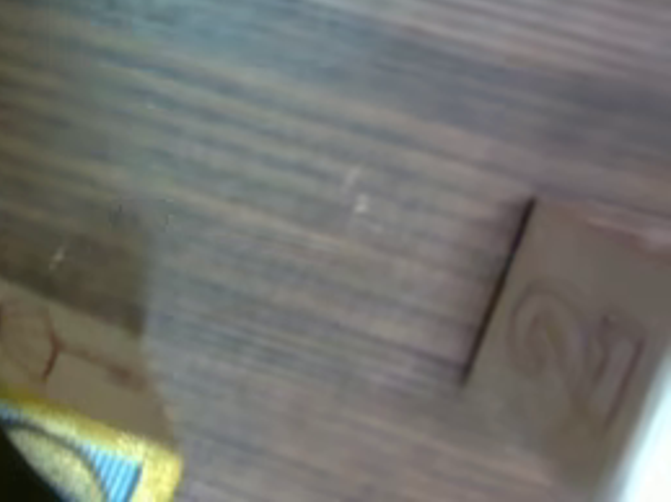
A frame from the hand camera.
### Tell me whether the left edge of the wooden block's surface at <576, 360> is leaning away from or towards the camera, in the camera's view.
away

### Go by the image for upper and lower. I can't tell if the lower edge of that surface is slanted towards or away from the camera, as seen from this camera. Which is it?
towards

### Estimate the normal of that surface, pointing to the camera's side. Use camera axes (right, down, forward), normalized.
x=-0.90, y=-0.21, z=-0.38

